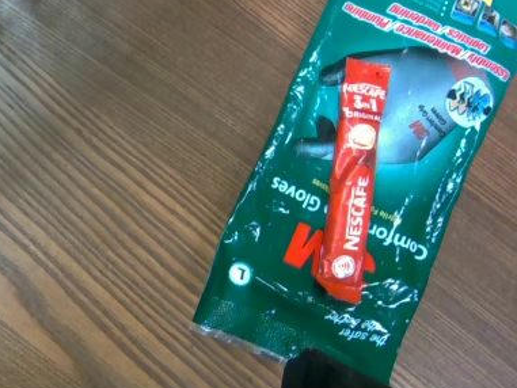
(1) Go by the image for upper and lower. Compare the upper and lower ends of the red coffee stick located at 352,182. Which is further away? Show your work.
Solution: Ends: upper 368,57; lower 337,300
Axis, lower to upper (right, down, forward): (0.12, -0.98, 0.15)
Result: upper
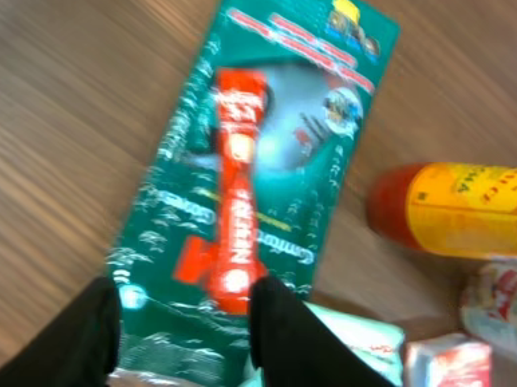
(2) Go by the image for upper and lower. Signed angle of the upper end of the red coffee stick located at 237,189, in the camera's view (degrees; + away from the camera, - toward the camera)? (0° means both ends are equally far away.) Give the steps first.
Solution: Ends: upper 240,70; lower 234,314
Axis, lower to upper (right, down, forward): (0.03, -1.00, 0.00)
Result: 1
